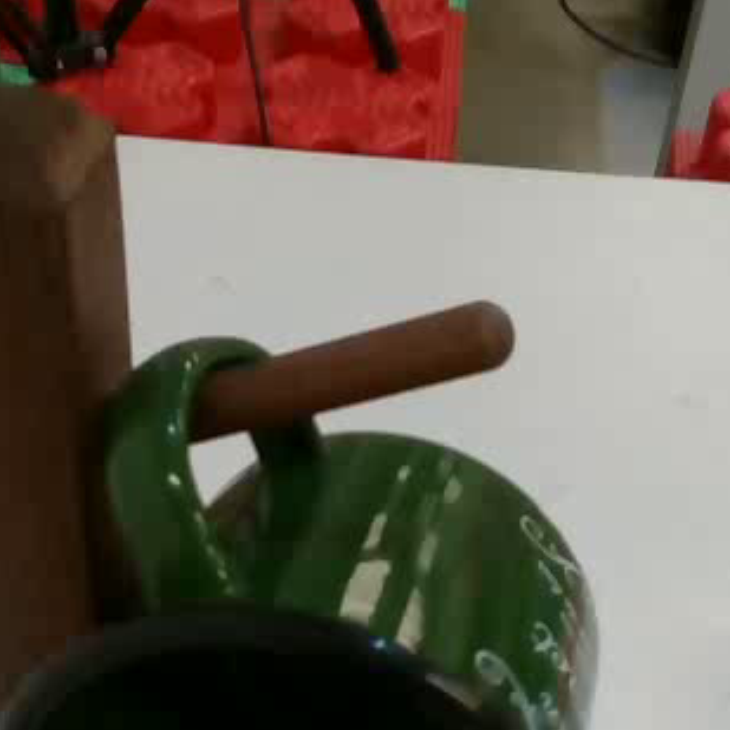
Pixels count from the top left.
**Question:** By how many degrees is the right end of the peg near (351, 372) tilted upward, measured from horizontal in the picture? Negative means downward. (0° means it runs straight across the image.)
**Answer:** 16

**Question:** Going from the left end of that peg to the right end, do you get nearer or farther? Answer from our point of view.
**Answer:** nearer

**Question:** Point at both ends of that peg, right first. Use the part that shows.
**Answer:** (513, 326) and (190, 417)

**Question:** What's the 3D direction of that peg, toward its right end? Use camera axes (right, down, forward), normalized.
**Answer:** [0.81, -0.23, -0.54]

